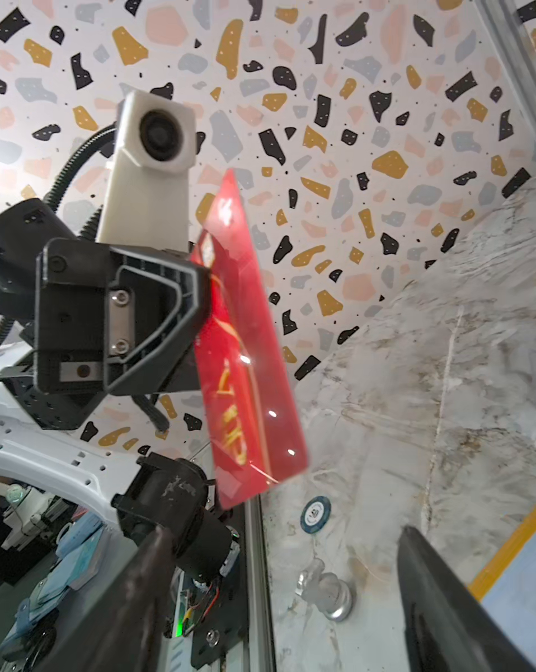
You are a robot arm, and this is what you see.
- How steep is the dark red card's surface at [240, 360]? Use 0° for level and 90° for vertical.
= 45 deg
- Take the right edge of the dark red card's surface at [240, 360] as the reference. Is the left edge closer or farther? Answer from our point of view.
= farther
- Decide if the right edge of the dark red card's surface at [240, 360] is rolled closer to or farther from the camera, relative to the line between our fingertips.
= closer
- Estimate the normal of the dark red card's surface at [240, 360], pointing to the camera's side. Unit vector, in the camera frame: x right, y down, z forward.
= (-0.85, -0.01, -0.53)
